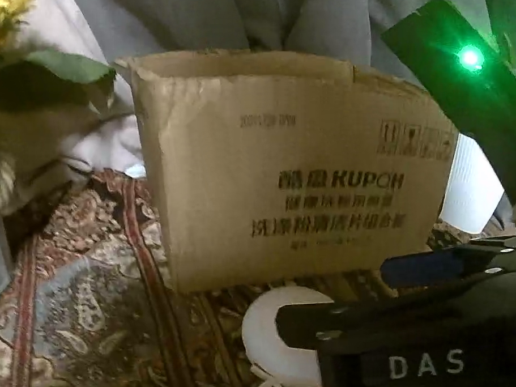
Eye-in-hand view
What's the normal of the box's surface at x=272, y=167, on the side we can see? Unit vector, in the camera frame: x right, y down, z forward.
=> x=0.34, y=0.49, z=-0.80
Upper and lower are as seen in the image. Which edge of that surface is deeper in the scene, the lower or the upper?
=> The lower edge.
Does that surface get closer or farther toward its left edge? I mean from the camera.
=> Closer.
